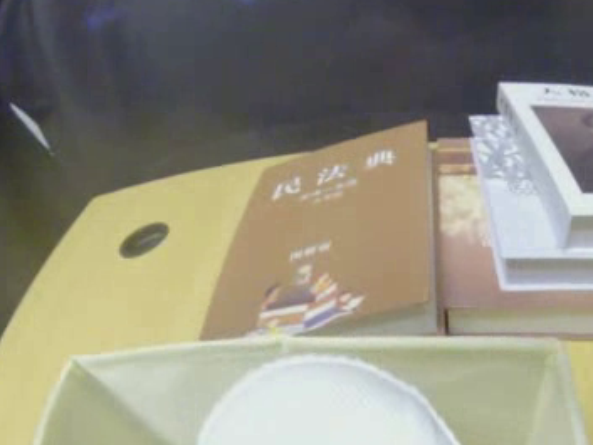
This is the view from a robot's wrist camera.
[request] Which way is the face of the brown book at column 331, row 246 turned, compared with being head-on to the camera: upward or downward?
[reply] Up.
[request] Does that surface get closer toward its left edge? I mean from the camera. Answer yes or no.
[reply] No.
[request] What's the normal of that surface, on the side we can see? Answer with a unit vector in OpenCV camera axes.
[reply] x=-0.46, y=-0.74, z=-0.48
